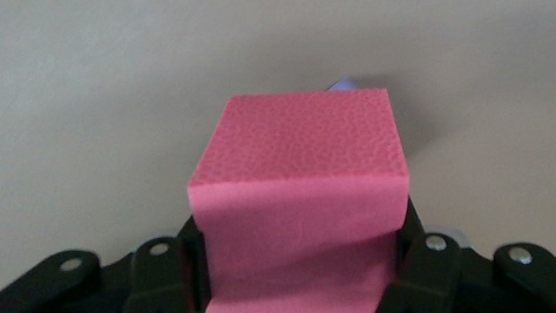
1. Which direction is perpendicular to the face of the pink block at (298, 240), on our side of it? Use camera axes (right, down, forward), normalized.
x=-0.14, y=0.47, z=-0.87
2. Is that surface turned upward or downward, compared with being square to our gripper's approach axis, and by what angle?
6° downward
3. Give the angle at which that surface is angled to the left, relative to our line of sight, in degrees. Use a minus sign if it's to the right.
6
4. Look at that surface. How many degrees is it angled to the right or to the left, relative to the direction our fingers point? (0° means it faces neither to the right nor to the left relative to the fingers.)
1° to the left
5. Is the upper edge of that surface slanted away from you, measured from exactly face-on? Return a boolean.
false
